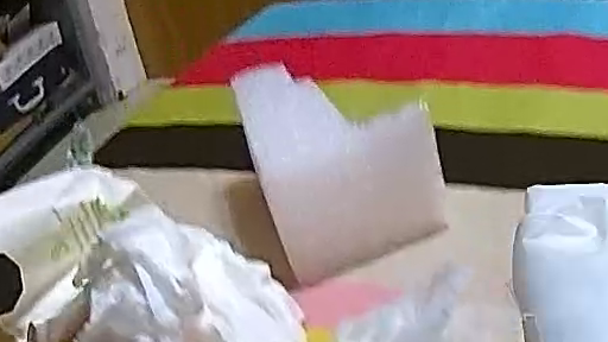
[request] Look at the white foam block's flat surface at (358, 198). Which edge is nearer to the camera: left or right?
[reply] the left edge
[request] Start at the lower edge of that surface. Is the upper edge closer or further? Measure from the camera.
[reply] closer
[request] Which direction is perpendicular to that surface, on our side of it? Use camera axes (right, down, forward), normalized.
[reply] [0.21, 0.44, -0.87]
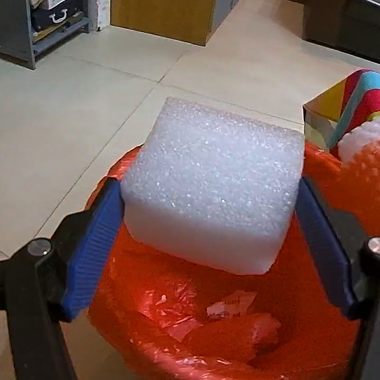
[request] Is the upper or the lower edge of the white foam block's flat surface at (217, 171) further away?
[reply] the upper edge
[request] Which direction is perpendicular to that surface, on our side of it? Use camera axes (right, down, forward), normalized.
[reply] [0.01, -0.42, -0.91]
